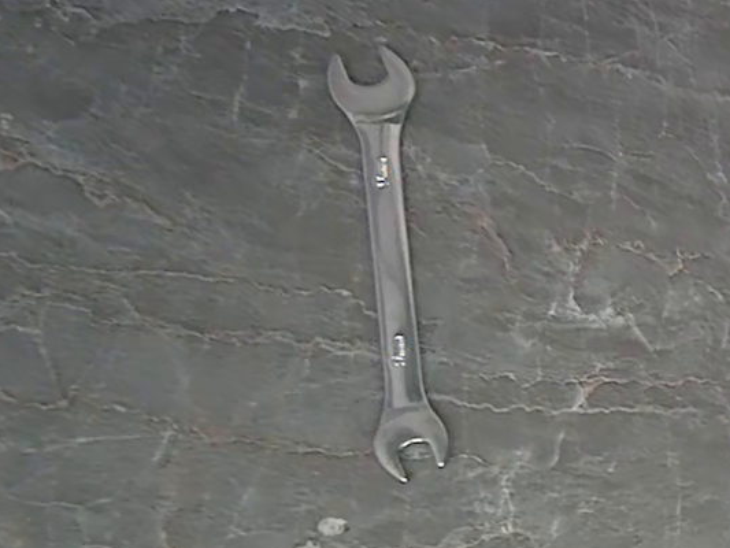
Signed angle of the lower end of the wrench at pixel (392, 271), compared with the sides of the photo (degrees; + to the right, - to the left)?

6

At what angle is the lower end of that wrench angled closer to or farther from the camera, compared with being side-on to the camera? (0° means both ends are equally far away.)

closer by 20 degrees

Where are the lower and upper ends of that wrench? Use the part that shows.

(412, 480) and (369, 45)

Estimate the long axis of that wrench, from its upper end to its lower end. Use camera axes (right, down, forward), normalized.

[0.04, 0.94, -0.33]

